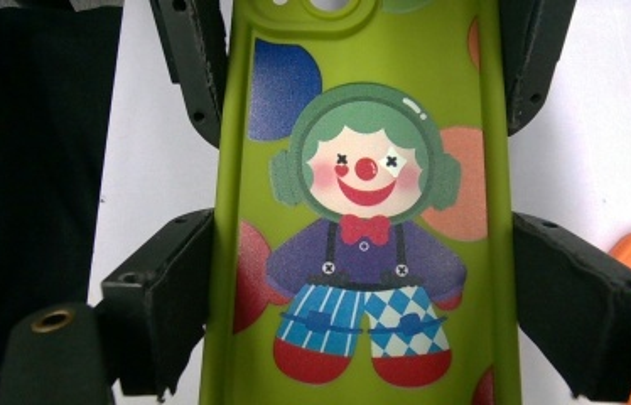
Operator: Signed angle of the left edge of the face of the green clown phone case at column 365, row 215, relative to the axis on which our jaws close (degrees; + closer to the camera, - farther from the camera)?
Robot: -1
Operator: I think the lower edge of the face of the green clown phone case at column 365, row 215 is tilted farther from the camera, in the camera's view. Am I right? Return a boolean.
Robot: false
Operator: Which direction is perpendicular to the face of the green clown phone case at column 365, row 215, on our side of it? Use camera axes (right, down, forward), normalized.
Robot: x=-0.02, y=-0.17, z=-0.98
